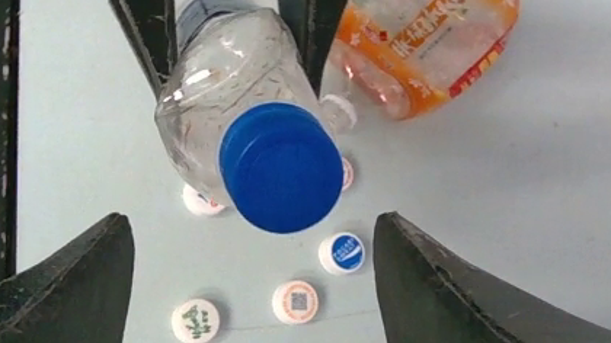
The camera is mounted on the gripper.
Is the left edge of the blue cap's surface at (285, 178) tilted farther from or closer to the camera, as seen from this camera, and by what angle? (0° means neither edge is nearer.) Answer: 11 degrees closer to the camera.
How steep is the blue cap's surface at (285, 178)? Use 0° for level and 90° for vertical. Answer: 32 degrees.
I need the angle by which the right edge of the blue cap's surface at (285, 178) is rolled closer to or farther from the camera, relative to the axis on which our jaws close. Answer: 9 degrees farther from the camera.
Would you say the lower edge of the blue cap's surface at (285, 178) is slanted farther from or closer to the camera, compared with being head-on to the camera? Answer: Farther from the camera.
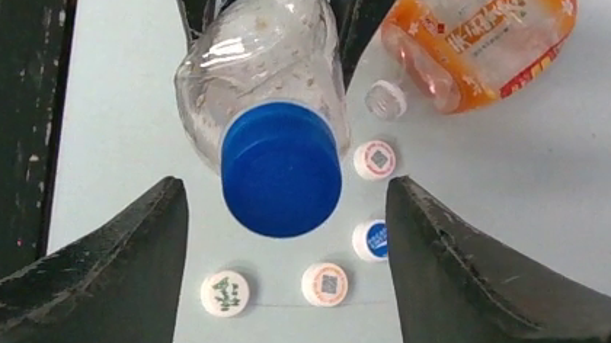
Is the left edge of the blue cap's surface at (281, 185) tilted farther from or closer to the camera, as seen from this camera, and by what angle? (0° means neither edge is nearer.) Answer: 4 degrees closer to the camera.
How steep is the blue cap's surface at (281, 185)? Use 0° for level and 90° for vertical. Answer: 38 degrees.
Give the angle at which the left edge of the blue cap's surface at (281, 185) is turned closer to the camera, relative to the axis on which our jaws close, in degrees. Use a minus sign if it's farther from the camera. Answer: 4
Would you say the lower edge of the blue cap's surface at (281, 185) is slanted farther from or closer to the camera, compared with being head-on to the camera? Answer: Farther from the camera.
